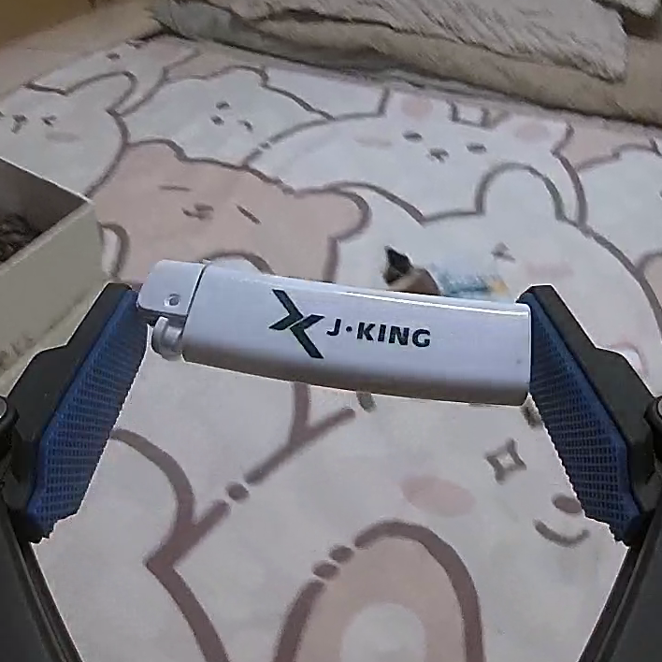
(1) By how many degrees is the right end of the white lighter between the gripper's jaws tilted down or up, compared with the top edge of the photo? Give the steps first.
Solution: Ends: right (x=535, y=355); left (x=136, y=301)
Result: 8 degrees down.
